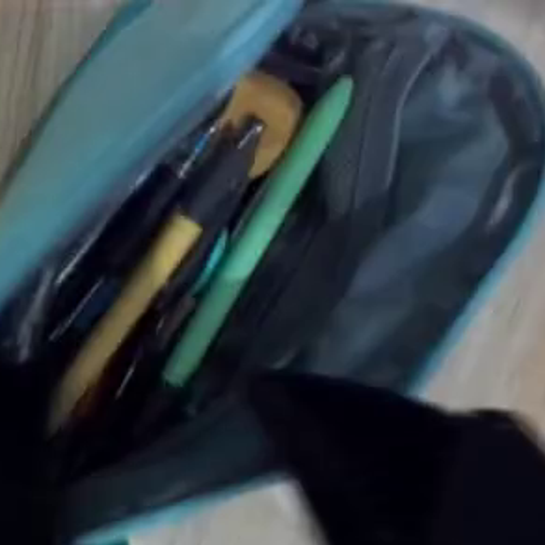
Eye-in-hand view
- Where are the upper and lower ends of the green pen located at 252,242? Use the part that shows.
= 348,77 and 169,385
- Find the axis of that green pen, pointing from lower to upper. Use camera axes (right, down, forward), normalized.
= (0.48, -0.88, 0.04)
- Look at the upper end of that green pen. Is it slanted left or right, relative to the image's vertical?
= right
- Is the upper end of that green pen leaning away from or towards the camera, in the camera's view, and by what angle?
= 4° away from the camera
